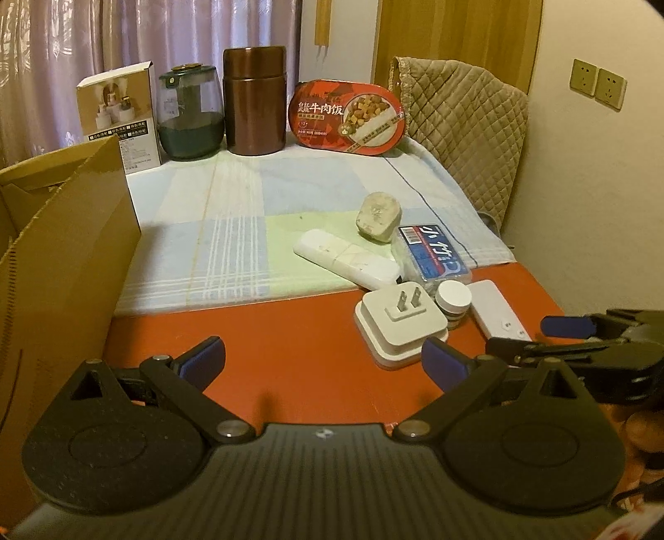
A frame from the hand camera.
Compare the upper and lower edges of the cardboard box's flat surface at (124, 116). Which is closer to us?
the upper edge
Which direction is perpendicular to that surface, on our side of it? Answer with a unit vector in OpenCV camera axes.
(0.45, 0.63, -0.63)
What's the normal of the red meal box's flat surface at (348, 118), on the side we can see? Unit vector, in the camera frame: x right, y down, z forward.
(-0.16, 0.43, -0.89)
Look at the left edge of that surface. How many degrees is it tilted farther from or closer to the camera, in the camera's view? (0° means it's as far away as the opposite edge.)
farther from the camera by 6°
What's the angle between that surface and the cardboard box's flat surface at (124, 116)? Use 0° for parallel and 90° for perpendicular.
41°
